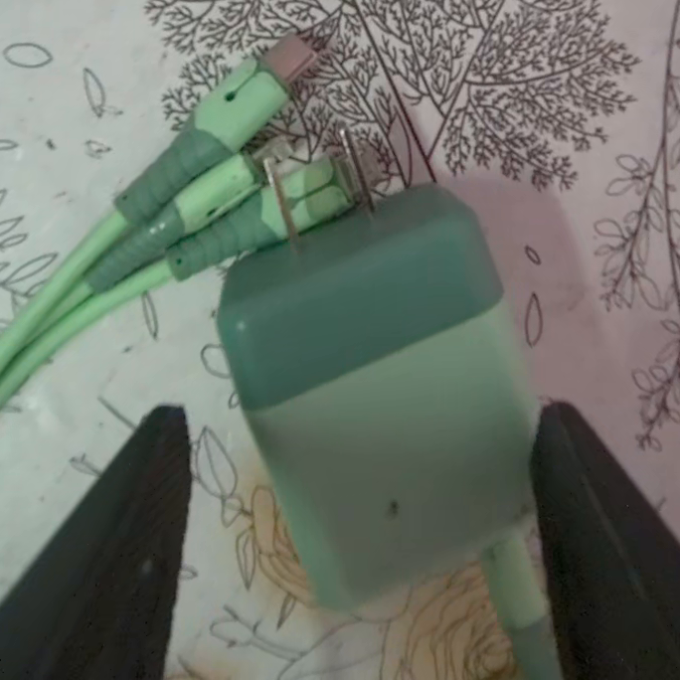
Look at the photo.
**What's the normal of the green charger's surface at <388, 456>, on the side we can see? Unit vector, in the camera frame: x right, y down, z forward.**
(0.05, 0.39, -0.92)

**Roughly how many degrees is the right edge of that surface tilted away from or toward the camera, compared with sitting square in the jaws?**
away by 4 deg

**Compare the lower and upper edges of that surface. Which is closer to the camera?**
upper

